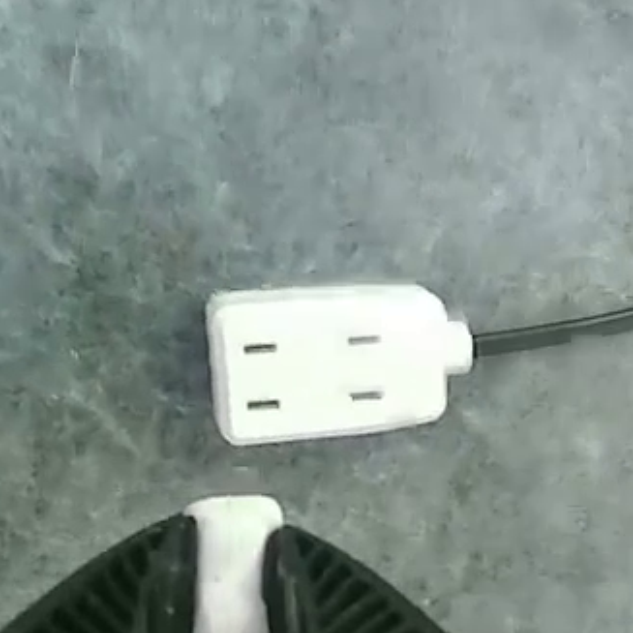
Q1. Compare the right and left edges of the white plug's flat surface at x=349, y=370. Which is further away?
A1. Right

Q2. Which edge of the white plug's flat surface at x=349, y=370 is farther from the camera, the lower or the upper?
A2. Lower

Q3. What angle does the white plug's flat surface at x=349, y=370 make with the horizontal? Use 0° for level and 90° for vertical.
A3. 10 degrees

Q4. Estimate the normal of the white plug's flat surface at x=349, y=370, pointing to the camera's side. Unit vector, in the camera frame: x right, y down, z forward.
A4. x=0.16, y=0.09, z=-0.98

